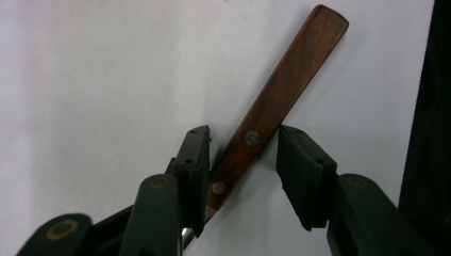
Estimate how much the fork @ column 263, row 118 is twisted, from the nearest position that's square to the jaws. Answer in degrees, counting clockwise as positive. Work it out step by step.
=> Ends: upper column 333, row 10; lower column 200, row 214
Axis, lower to upper (right, down, forward): (0.53, -0.84, -0.14)
Fingers: (0.00, -0.30, 0.95)
Result: 32
